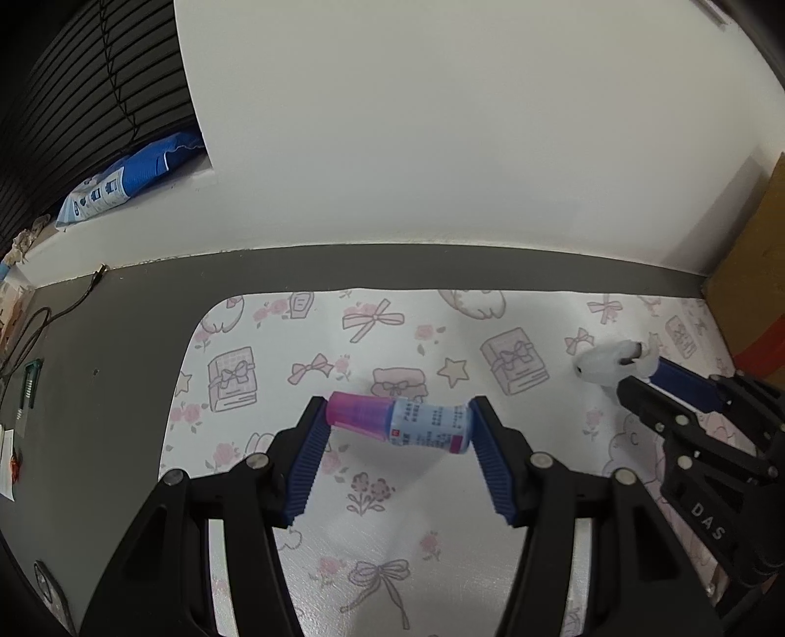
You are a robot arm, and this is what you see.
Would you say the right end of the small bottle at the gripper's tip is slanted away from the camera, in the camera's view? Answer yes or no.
no
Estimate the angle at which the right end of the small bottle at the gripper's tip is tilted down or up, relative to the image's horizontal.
down by 10 deg
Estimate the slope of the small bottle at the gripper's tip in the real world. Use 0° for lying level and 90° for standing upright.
7 deg
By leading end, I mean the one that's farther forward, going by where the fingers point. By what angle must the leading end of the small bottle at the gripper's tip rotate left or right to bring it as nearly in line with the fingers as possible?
turn it right by 75 deg
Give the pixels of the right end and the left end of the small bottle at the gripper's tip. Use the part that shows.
(471, 432) and (326, 407)
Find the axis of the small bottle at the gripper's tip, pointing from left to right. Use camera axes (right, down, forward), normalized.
[0.96, 0.10, -0.25]
